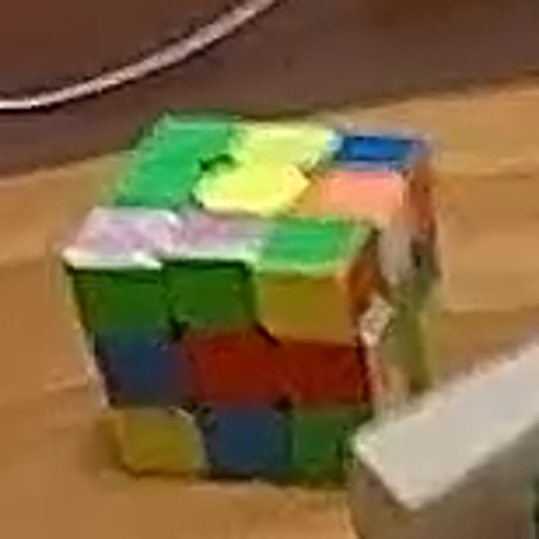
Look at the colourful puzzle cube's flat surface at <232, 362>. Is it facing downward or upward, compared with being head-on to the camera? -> Down.
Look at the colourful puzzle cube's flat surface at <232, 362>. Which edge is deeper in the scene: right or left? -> Left.
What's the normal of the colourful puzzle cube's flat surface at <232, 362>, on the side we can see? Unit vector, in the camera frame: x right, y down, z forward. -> [-0.29, 0.53, -0.79]
